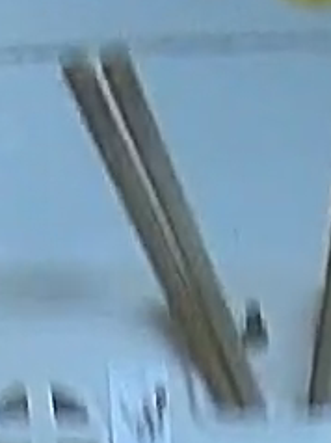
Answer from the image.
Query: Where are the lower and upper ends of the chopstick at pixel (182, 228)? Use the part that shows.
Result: (253, 411) and (108, 47)
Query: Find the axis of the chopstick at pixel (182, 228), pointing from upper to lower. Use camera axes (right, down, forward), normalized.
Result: [0.31, 0.78, 0.54]
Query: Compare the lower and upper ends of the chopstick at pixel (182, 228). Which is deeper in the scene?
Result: The lower end.
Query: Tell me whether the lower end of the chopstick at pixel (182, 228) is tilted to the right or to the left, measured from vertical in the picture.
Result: To the right.
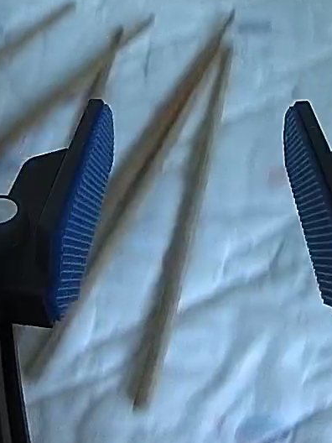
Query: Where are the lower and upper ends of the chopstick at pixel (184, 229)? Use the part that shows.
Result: (135, 408) and (228, 46)
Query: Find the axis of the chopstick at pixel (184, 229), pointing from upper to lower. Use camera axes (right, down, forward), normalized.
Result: [-0.23, 0.85, -0.47]
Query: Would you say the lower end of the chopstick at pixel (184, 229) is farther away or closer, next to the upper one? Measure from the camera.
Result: Closer.
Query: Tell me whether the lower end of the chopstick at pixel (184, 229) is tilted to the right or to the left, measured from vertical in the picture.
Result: To the left.
